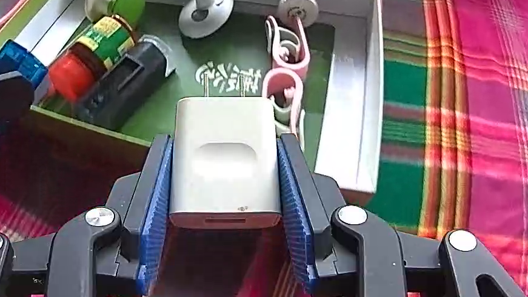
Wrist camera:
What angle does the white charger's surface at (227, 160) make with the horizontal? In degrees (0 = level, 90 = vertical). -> 5 degrees
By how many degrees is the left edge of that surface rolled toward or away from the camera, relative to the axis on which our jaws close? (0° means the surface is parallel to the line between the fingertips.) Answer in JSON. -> {"direction": "away", "degrees": 3}
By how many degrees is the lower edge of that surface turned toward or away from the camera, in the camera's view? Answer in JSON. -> {"direction": "toward", "degrees": 22}
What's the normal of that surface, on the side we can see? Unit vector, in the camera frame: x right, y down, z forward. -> [0.06, -0.41, -0.91]
